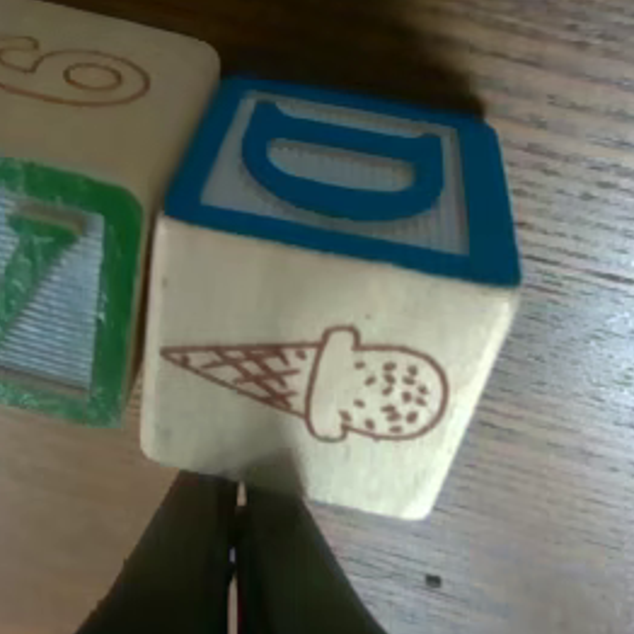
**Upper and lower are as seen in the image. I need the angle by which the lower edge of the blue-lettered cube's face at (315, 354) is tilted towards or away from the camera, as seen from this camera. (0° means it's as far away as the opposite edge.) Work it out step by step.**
Normal (right, down, forward): (-0.08, 0.62, -0.78)
Result: Away by 41 degrees

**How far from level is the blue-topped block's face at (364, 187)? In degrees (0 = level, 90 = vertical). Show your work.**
Normal (right, down, forward): (0.20, -0.72, -0.66)
Up: (-0.11, 0.65, -0.75)
Result: 89 degrees

